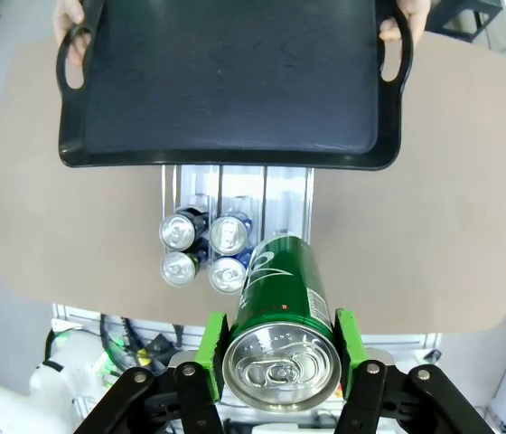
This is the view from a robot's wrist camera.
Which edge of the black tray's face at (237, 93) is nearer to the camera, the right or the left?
right
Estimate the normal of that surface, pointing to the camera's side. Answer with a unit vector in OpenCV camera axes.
[-0.11, 0.14, -0.98]
